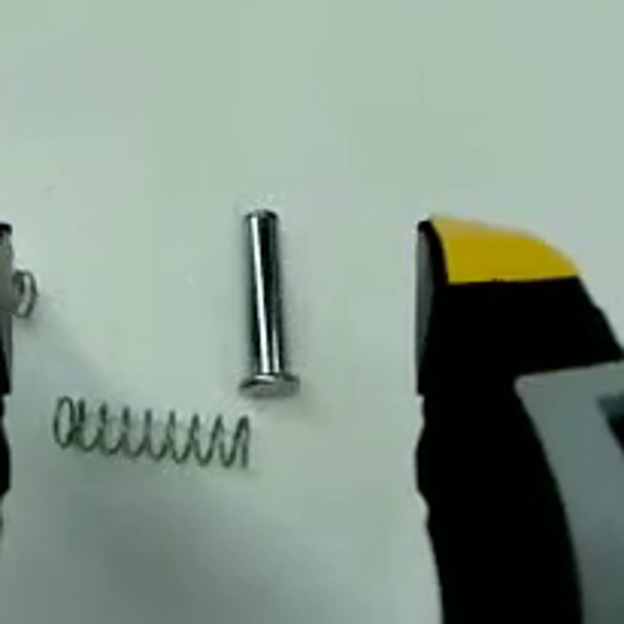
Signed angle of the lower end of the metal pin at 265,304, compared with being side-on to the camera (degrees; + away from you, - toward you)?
-26
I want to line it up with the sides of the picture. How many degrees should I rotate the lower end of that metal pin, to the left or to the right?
turn it left by 3 degrees
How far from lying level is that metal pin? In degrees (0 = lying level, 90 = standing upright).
5 degrees
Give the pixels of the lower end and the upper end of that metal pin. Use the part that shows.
269,396 and 260,210
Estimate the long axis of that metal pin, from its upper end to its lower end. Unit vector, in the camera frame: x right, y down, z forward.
x=0.10, y=0.90, z=-0.42
